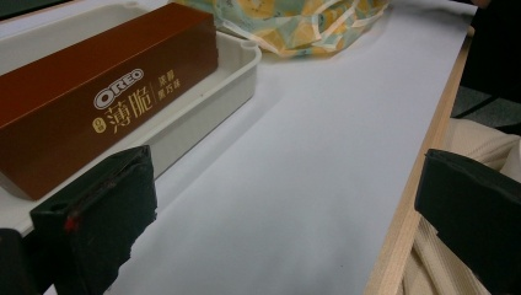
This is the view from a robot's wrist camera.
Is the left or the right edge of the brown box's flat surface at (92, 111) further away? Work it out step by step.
Normal (right, down, forward): [0.84, 0.40, -0.36]
Result: Right
